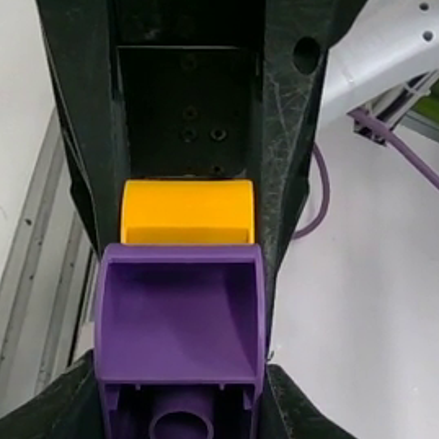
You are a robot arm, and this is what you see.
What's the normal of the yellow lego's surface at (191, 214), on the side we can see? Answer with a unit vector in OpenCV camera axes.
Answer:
x=0.02, y=-0.50, z=-0.87
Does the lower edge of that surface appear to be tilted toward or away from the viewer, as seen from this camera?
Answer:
toward
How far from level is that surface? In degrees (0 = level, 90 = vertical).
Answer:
26 degrees
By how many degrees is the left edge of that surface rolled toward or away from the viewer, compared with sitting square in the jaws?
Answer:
1 degree toward
